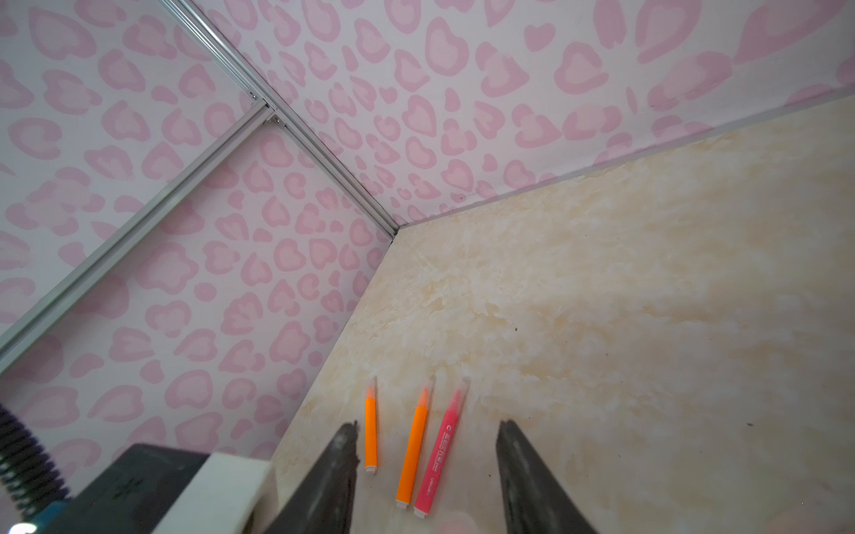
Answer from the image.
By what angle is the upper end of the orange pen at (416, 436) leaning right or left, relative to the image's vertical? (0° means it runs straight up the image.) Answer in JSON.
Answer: {"direction": "right", "degrees": 12}
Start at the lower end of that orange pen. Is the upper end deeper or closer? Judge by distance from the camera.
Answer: deeper
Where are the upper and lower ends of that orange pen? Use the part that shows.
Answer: (429, 375) and (400, 507)
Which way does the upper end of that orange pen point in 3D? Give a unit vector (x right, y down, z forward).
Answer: (0.22, -0.71, 0.67)
